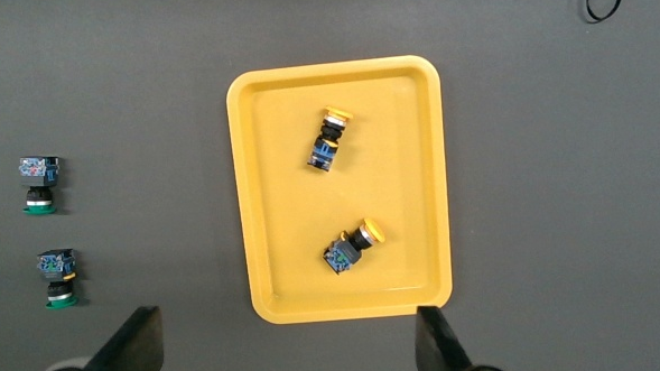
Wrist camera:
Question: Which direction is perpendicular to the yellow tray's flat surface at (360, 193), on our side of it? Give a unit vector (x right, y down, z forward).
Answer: [0.00, 0.17, -0.99]

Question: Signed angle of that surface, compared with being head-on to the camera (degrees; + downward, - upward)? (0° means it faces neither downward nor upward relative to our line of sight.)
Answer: 11

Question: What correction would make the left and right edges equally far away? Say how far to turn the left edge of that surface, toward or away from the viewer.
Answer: Turn it away from the viewer by 4 degrees

